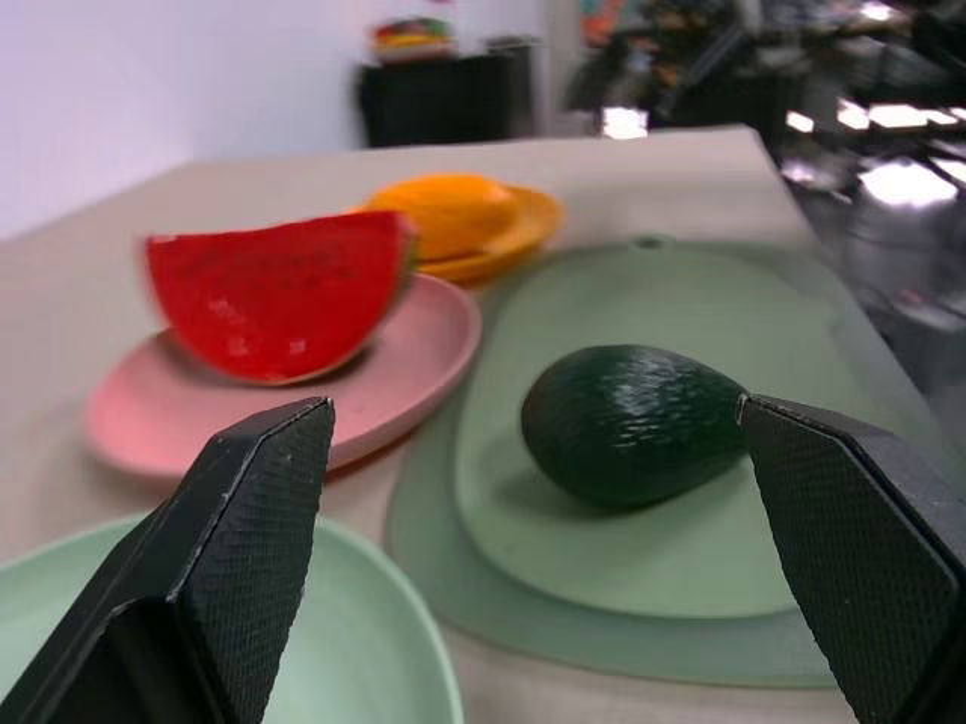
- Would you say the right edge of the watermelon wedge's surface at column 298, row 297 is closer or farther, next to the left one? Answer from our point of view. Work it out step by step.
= Normal (right, down, forward): x=-0.18, y=0.06, z=-0.98
Result: closer
